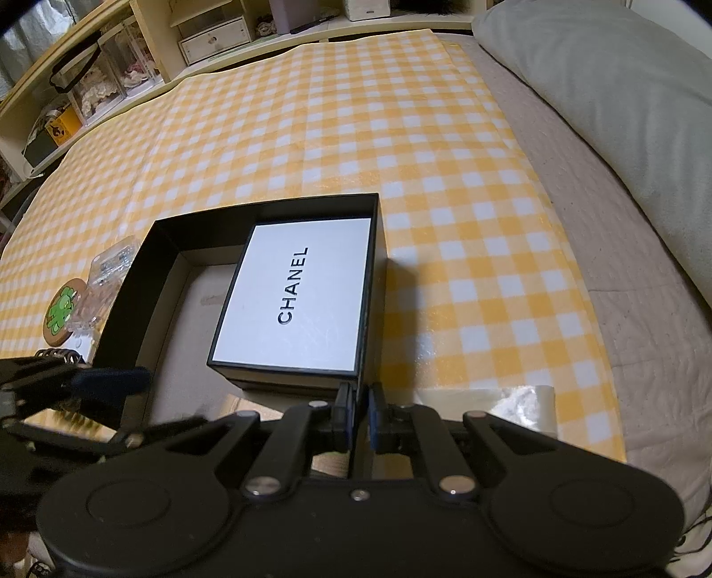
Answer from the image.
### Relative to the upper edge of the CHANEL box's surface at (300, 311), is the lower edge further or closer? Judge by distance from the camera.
closer

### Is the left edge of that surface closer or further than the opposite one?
further

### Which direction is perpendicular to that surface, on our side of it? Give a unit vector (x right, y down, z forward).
(-0.18, -0.53, -0.83)

